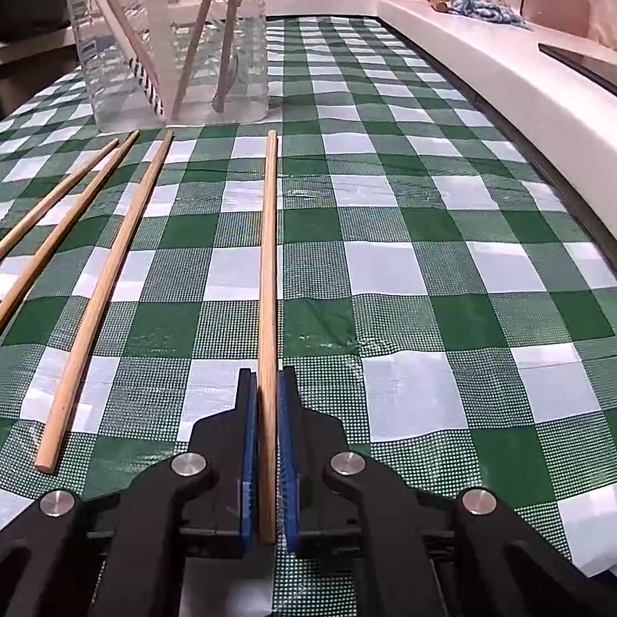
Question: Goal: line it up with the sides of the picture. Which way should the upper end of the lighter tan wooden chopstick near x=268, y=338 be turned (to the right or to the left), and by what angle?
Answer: 0°

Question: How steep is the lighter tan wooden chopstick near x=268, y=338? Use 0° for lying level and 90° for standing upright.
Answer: 0°

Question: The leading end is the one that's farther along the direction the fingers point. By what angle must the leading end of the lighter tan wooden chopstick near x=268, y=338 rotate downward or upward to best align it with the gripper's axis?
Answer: turn it 28° down

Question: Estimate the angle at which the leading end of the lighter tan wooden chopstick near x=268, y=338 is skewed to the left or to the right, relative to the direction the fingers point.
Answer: 1° right

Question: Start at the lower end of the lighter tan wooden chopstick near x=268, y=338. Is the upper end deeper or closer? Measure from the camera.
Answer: deeper

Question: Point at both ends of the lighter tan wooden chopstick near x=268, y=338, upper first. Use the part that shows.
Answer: x=269, y=130 and x=266, y=544

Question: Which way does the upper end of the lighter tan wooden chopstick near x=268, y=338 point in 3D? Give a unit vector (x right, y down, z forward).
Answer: [-0.06, -0.72, 0.69]

